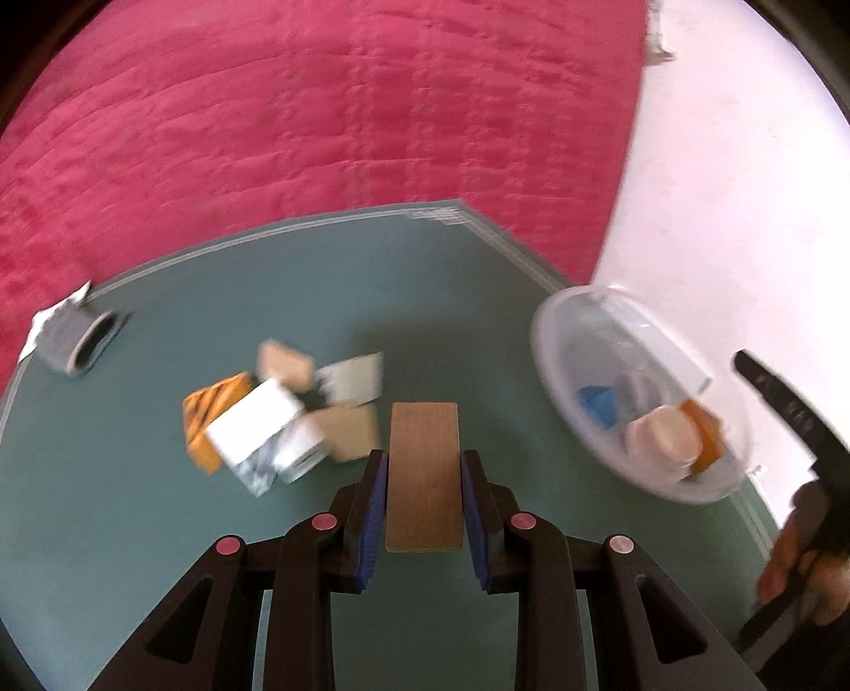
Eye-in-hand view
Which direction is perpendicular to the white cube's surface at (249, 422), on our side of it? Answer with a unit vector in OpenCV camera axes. x=0.11, y=-0.67, z=-0.74
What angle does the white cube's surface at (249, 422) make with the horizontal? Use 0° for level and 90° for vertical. 5°.
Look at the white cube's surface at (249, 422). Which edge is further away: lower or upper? The upper edge.
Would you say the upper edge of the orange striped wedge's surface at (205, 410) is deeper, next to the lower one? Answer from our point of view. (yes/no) Yes.
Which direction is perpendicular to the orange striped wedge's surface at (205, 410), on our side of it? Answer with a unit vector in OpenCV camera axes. x=0.09, y=-0.73, z=-0.68
